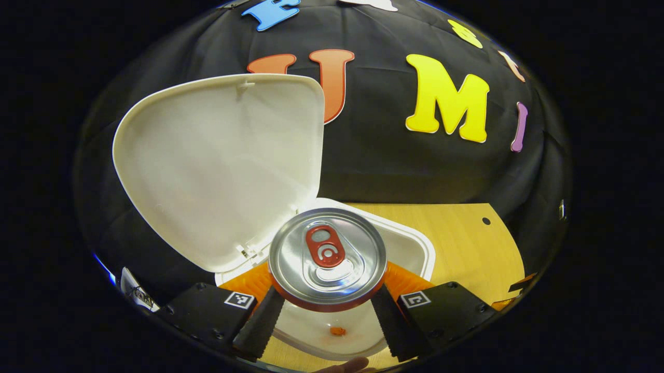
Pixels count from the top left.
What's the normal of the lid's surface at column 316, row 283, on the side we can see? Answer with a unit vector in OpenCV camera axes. x=0.01, y=-0.57, z=-0.82
